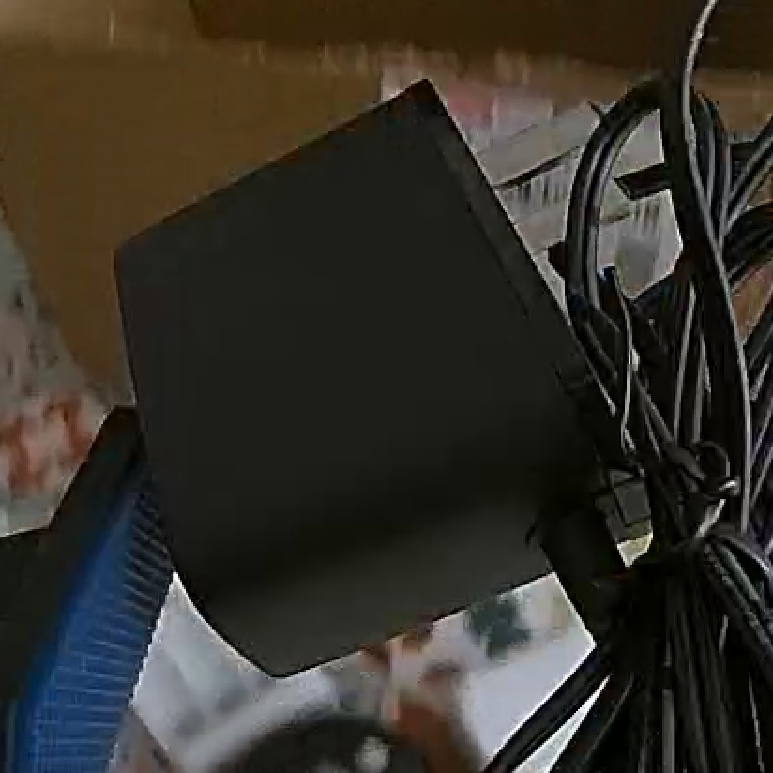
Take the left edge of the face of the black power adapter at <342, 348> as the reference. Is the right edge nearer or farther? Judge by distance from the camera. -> Nearer.
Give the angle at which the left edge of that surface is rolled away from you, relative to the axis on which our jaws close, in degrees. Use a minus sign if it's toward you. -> 16
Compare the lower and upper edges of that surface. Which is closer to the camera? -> Lower.
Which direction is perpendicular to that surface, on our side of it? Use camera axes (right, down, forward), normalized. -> [-0.31, -0.44, -0.84]
